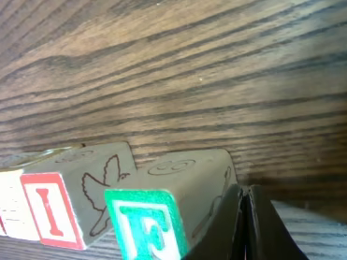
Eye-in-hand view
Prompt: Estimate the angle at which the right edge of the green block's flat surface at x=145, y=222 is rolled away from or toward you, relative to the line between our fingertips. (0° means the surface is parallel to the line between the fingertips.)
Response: 24 deg toward

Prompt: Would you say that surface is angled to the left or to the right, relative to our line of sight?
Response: Left

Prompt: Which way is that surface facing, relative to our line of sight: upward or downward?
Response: Down

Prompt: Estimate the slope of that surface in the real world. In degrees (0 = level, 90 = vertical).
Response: 2 deg

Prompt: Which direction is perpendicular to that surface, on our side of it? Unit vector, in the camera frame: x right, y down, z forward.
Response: [-0.60, 0.31, -0.74]

